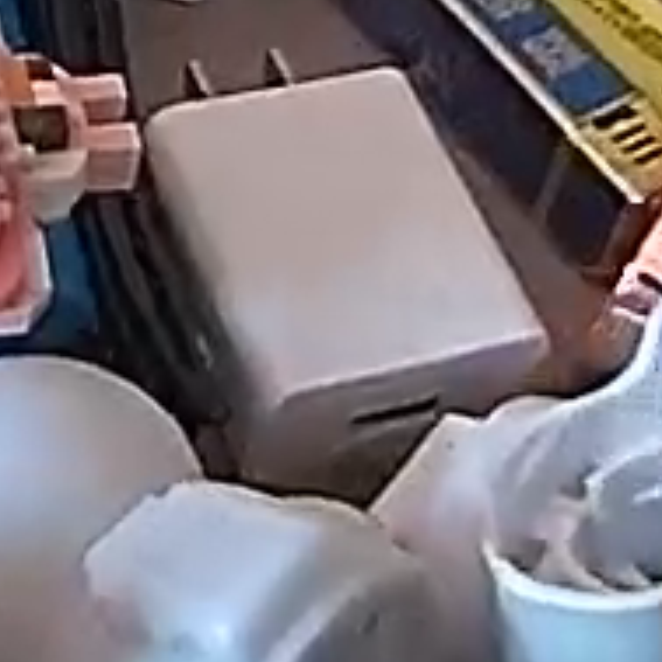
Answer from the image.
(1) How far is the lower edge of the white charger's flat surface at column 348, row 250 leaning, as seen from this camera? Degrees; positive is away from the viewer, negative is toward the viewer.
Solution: -39
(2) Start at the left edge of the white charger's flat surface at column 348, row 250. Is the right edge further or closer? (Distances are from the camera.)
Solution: further
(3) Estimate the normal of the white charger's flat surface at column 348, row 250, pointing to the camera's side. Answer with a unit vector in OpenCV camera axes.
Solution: x=0.18, y=-0.60, z=-0.78
